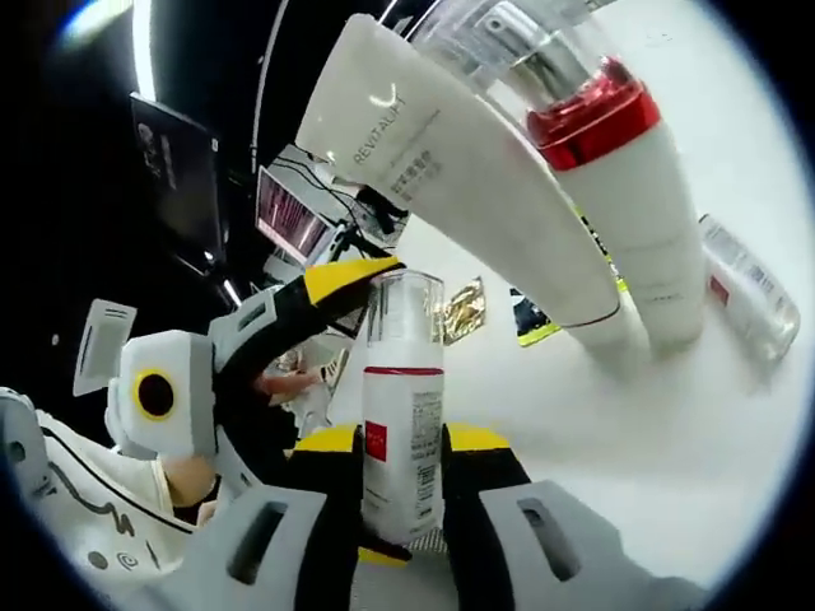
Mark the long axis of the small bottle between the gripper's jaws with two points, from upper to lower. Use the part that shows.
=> (x=404, y=270) and (x=400, y=544)
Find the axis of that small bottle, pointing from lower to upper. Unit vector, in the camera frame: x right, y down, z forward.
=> x=0.01, y=-0.96, z=0.26
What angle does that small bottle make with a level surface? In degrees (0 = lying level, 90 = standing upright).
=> 19 deg
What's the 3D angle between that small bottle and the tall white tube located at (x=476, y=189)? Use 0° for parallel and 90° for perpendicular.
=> 67 deg
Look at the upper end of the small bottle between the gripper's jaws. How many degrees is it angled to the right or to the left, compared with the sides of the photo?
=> right by 1 deg
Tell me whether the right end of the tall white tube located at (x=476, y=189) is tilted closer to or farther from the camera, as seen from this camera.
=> farther
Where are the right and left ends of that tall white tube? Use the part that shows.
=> (x=613, y=345) and (x=303, y=77)
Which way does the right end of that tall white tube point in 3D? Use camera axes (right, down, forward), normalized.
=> x=0.80, y=0.51, z=0.32
